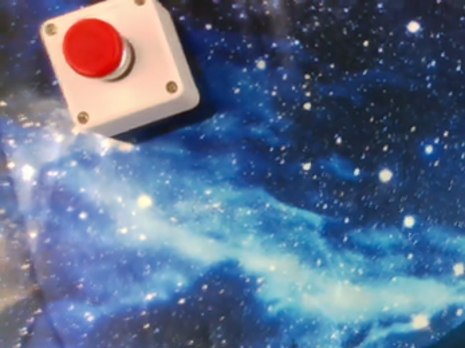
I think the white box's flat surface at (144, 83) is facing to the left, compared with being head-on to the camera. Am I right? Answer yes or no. yes
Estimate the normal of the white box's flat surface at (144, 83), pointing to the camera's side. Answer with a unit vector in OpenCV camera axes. [-0.26, 0.01, -0.96]
